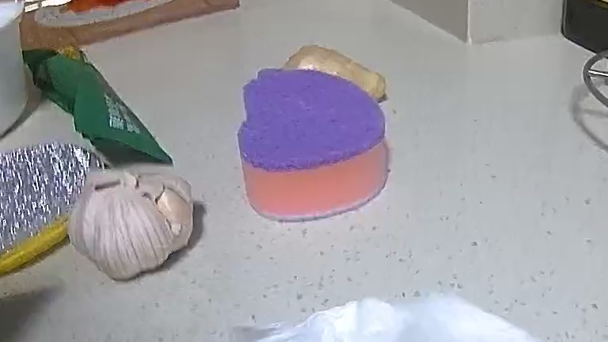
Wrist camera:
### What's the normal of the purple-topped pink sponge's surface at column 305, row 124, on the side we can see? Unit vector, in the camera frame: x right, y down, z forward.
(-0.10, -0.83, -0.54)

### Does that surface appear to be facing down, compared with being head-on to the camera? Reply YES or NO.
NO

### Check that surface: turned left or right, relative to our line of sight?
left

